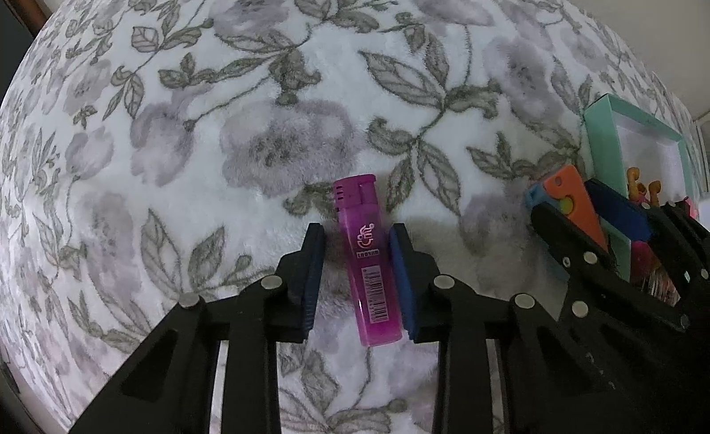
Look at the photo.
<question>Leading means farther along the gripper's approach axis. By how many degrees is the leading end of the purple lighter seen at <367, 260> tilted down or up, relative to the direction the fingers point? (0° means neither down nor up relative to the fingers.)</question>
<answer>Up by 58°</answer>
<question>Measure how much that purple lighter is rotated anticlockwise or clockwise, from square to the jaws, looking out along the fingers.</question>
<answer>Anticlockwise by 11°</answer>
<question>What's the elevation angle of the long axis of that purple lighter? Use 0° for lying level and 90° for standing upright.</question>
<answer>0°</answer>
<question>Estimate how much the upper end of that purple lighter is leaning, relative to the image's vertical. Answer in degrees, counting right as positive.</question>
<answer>-10</answer>
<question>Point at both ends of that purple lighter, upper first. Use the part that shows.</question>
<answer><353, 176> and <382, 344></answer>
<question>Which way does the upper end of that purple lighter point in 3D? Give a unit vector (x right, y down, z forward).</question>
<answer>[-0.17, -0.98, 0.09]</answer>
